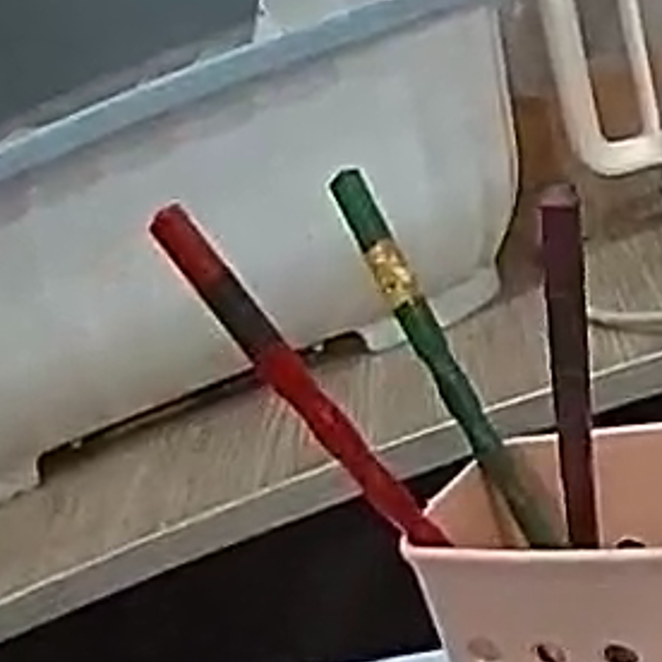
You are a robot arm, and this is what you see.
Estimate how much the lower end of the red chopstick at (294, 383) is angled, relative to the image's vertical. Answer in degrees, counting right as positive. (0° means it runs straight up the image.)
39
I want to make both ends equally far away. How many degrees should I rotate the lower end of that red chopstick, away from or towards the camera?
turn it 10° towards the camera
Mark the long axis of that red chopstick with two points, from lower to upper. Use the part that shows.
(438, 554) and (159, 210)
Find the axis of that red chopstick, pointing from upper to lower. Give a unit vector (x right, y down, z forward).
[0.64, 0.75, 0.16]
